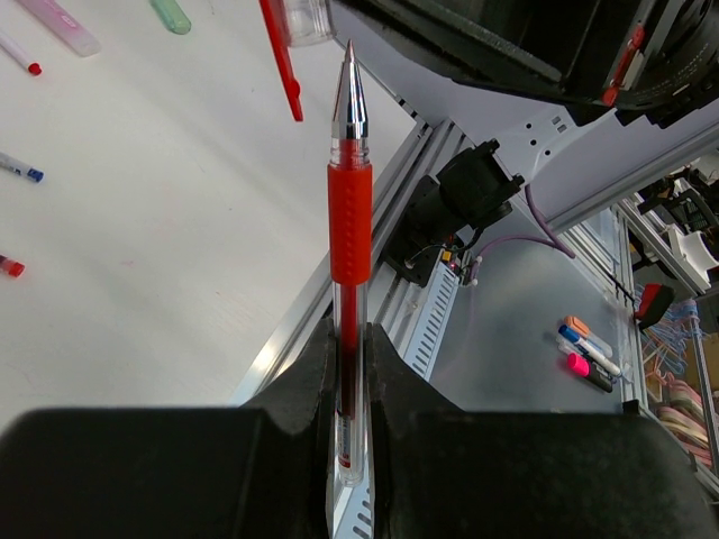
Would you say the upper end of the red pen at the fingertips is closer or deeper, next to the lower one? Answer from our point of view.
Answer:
Closer
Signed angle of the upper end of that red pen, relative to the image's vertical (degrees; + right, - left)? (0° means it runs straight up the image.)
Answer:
0
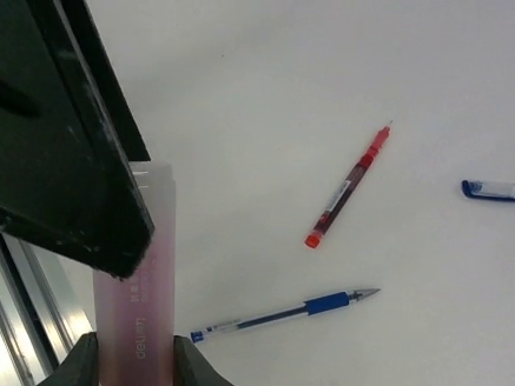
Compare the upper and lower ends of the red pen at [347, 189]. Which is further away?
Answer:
The upper end
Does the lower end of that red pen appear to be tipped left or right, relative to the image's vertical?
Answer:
Left
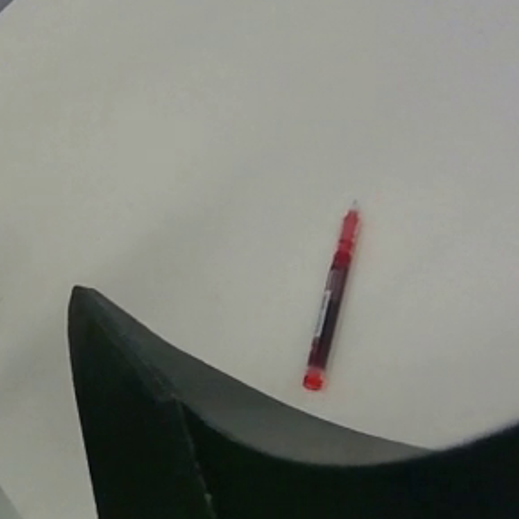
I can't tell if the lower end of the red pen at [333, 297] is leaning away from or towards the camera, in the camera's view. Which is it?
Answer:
Towards the camera
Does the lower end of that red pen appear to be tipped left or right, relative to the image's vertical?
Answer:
Left
